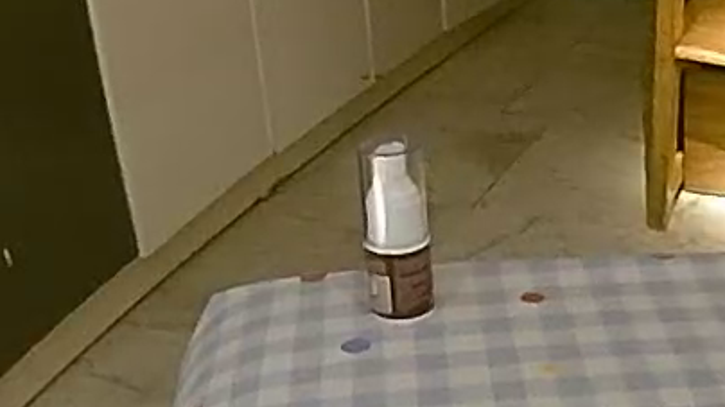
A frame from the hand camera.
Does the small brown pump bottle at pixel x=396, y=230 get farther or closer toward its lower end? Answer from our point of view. farther
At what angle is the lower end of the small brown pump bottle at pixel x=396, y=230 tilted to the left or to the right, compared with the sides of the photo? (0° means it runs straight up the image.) to the right by 4 degrees
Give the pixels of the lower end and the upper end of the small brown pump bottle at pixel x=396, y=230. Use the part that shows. x=404, y=320 and x=389, y=140
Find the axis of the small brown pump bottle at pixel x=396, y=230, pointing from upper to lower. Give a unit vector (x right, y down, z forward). x=0.09, y=0.96, z=0.25
